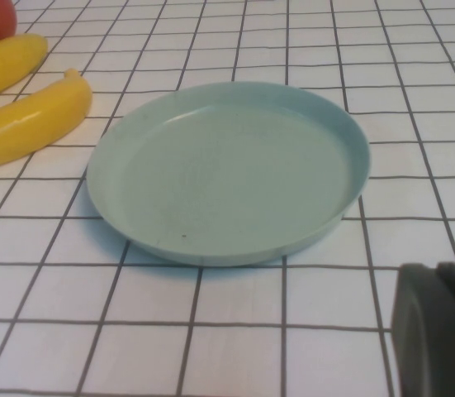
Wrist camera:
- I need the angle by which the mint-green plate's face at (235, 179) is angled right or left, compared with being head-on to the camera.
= 7 degrees left.
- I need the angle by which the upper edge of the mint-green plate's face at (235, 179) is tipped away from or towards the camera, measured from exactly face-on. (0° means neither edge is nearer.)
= 50 degrees away.
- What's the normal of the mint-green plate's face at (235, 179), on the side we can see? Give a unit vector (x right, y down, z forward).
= (-0.09, -0.73, -0.67)
